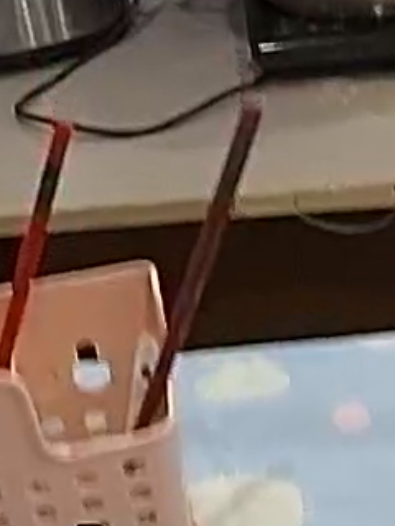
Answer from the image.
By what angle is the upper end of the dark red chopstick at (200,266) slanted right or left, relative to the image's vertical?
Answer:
Right by 19°.
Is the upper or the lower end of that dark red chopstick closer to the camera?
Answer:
The upper end.
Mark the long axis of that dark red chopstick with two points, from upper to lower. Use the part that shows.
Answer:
(255,98) and (142,433)
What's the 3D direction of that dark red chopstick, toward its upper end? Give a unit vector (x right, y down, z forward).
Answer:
x=0.32, y=-0.94, z=-0.15
